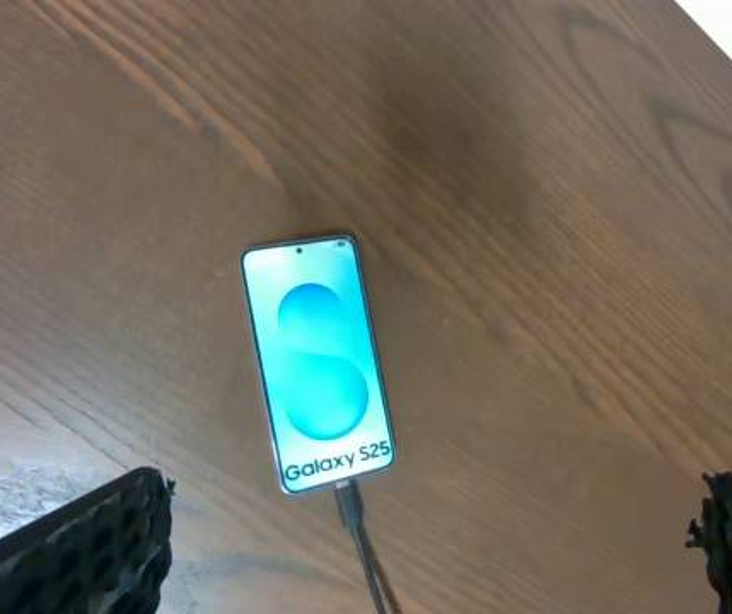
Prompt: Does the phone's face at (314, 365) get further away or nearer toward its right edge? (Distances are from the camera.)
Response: further away

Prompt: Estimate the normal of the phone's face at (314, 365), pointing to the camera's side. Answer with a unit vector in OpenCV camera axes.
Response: (0.23, -0.08, -0.97)

